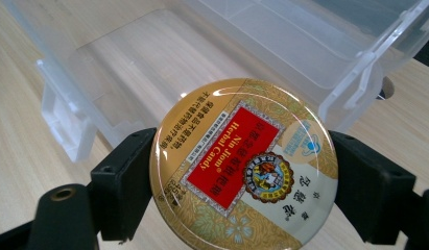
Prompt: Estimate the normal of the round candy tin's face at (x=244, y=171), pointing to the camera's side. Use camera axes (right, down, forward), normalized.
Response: (-0.04, -0.35, -0.94)

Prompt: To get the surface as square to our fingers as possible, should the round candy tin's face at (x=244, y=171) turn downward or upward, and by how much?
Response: Turn it 38° downward.

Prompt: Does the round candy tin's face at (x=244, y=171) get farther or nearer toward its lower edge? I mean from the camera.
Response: Nearer.

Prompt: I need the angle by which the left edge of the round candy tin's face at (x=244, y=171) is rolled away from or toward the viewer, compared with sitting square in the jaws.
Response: 3° away from the viewer.

